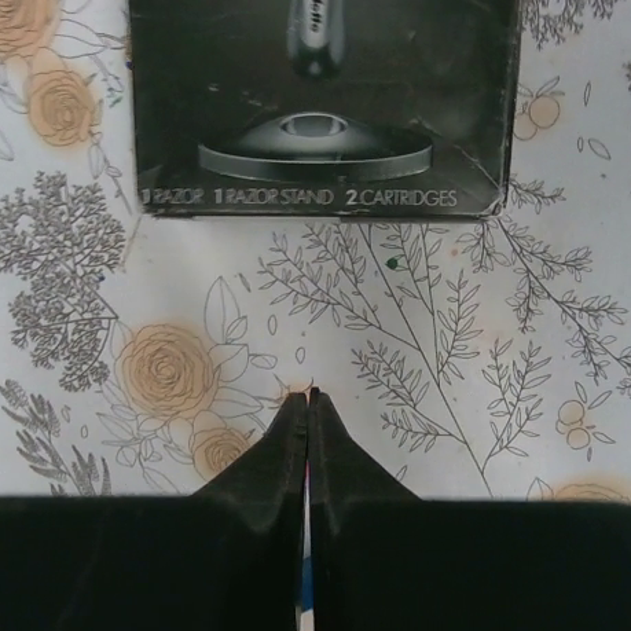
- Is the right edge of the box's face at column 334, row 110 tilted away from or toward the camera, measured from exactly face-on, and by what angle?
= Toward by 7 deg.
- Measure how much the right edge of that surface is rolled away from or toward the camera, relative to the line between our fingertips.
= Toward by 8 deg.
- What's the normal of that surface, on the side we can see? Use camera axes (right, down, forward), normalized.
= (-0.15, 0.14, -0.98)
